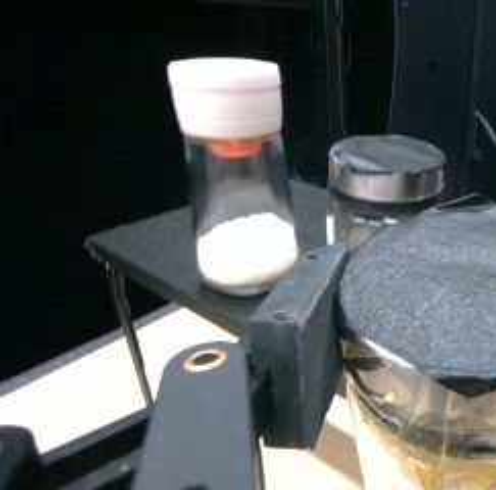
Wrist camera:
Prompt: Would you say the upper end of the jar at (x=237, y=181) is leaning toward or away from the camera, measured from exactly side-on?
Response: toward the camera

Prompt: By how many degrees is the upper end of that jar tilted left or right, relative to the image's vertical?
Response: 7 degrees left

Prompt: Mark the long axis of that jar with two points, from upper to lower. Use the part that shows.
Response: (x=222, y=57) and (x=251, y=295)

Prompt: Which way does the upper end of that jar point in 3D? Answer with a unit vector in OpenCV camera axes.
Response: (-0.10, -0.91, -0.41)

